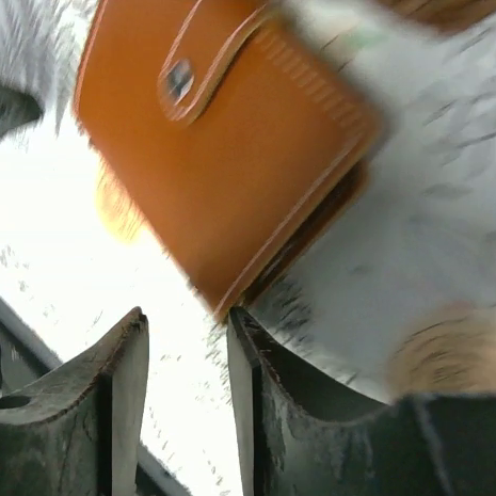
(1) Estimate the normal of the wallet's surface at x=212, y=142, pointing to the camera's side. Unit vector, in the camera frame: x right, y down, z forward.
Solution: [-0.61, 0.18, -0.77]
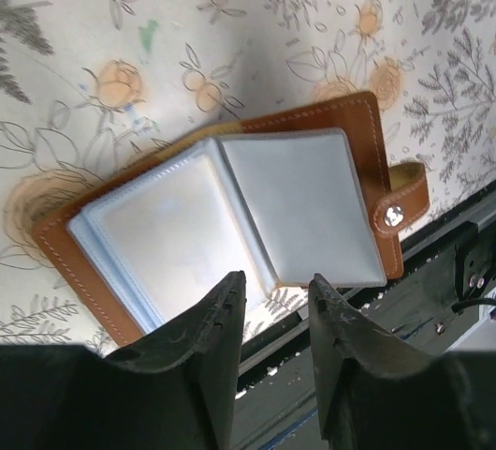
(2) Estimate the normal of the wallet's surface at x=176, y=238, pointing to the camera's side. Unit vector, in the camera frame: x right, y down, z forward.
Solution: [0.50, 0.33, -0.80]
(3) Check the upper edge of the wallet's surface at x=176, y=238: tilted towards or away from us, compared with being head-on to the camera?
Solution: Towards us.
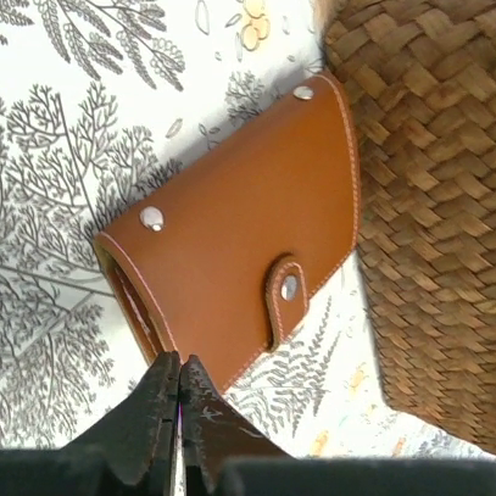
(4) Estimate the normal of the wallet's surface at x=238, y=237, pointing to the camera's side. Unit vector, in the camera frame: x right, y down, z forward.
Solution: [0.73, 0.20, -0.65]
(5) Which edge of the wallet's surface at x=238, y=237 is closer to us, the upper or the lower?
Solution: The upper edge.
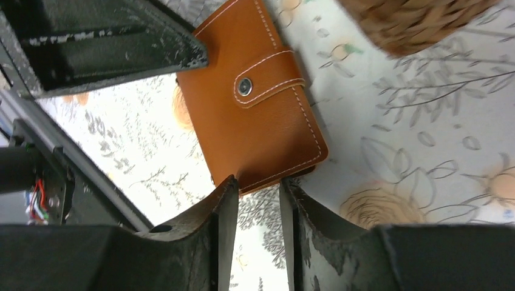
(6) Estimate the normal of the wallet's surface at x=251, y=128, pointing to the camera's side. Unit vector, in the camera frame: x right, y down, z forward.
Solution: [-0.53, 0.06, -0.84]
